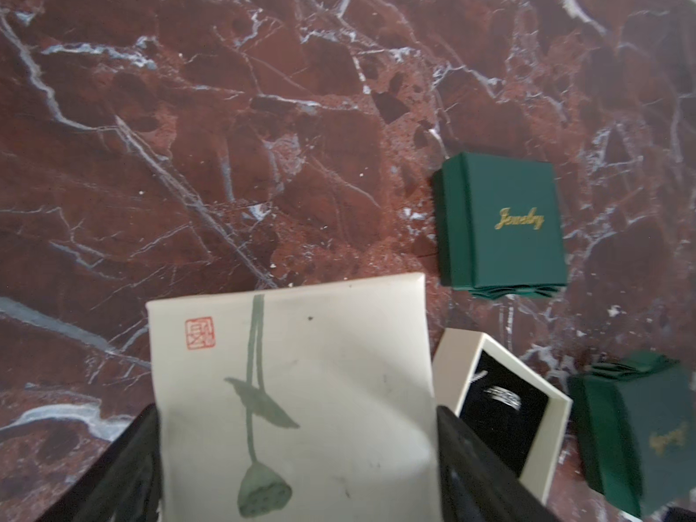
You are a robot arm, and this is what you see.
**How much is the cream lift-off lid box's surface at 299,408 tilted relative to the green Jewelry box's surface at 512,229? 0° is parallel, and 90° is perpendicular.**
18°

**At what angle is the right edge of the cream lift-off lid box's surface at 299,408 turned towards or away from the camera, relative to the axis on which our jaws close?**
1° towards the camera

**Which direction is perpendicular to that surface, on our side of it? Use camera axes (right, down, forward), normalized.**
[0.12, -0.05, -0.99]

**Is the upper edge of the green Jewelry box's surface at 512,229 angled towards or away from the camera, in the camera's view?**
away from the camera

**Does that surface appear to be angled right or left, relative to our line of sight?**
right

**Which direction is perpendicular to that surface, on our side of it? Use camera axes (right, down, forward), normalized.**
[0.42, -0.11, -0.90]

